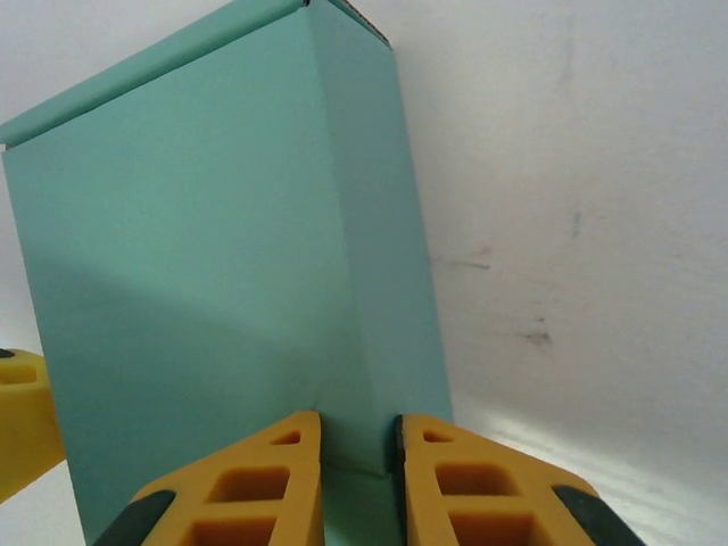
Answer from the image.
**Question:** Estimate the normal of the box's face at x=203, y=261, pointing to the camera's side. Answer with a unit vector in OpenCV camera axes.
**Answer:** x=-0.43, y=0.15, z=-0.89

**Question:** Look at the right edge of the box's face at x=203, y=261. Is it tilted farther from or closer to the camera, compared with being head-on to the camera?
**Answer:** Closer to the camera

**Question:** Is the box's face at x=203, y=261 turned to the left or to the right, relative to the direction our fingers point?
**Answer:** To the left

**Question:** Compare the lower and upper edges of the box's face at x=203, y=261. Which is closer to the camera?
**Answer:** The upper edge

